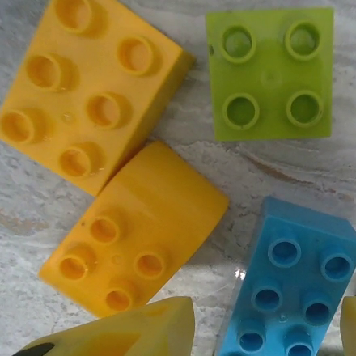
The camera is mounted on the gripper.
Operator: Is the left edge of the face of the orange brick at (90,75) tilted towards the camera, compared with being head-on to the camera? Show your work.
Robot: Normal (right, down, forward): [-0.23, 0.25, -0.94]
Result: no
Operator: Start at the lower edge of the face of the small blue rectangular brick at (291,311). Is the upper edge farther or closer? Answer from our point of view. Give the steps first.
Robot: Normal (right, down, forward): [-0.24, 0.24, -0.94]
Result: closer
